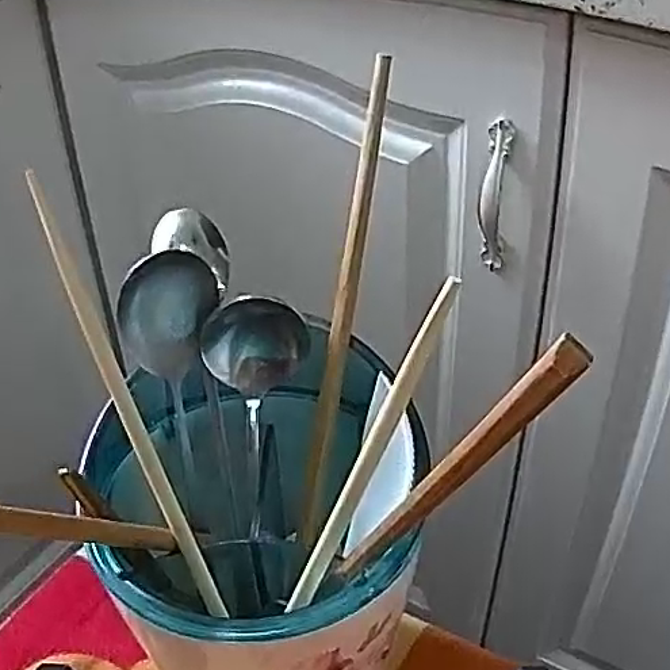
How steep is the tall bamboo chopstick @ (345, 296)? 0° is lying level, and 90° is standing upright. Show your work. Ends: upper (385, 54); lower (303, 540)
Axis, lower to upper (right, down, forward): x=0.16, y=-0.97, z=-0.20
Up: x=-0.03, y=-0.81, z=-0.58
Result: 64°
